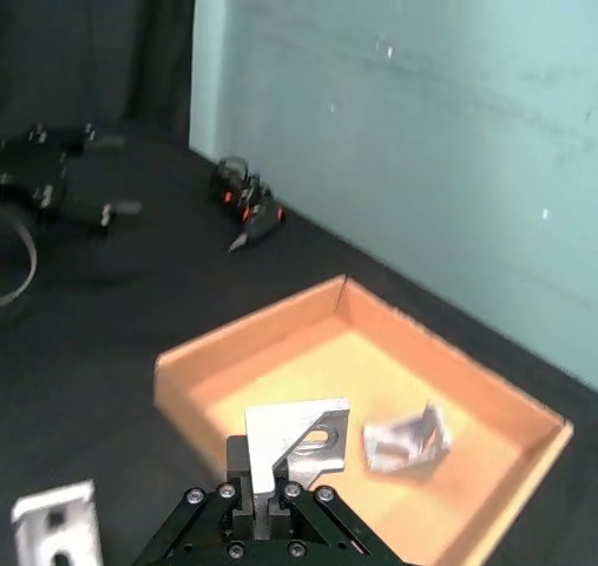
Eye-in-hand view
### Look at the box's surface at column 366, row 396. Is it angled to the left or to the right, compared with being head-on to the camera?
right

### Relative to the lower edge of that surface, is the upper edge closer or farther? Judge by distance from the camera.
farther

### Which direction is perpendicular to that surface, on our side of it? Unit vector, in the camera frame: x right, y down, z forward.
[0.24, -0.81, -0.54]

